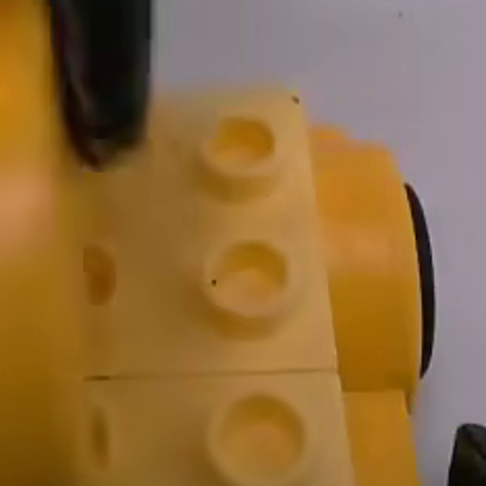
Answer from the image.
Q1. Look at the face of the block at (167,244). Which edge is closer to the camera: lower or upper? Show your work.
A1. Normal (right, down, forward): [-0.03, -0.52, -0.85]
Result: lower

